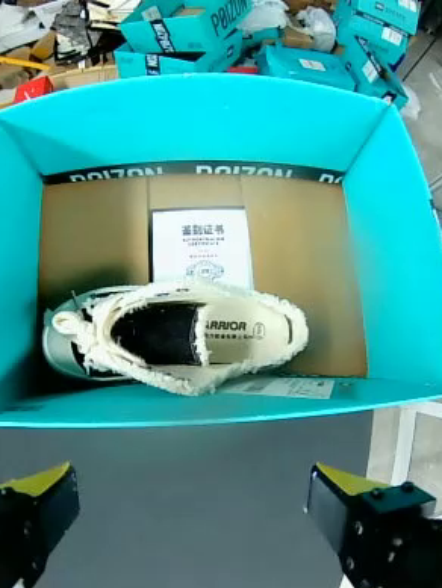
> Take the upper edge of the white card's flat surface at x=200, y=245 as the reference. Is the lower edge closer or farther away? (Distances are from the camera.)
closer
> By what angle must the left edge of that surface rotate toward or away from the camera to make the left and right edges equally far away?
turn it 1° away from the camera
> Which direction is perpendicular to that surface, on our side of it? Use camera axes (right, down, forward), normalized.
(0.07, -0.18, -0.98)
